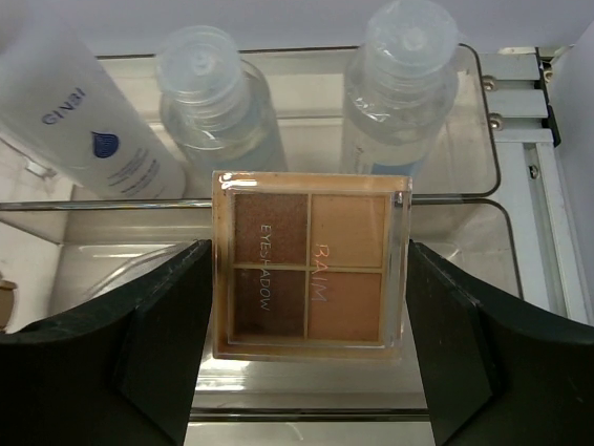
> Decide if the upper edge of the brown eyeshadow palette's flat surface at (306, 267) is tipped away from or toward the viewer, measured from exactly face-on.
toward the viewer
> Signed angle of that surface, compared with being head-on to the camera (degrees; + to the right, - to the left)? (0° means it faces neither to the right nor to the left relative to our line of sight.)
0
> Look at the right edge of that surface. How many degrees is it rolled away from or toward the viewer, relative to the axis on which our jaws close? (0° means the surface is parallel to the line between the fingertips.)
away from the viewer by 1 degree
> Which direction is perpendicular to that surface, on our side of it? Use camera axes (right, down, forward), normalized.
(-0.02, 0.11, -0.99)
